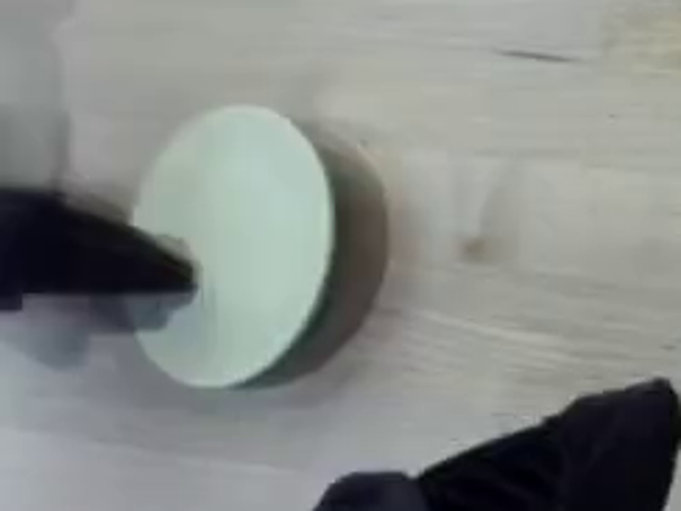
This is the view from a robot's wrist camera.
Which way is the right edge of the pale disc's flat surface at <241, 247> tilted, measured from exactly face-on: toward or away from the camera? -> toward
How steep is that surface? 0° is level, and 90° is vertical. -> 10 degrees
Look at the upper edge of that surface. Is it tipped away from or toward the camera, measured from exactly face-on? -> away
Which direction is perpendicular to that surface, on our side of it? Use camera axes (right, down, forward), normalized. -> (-0.71, -0.19, -0.68)
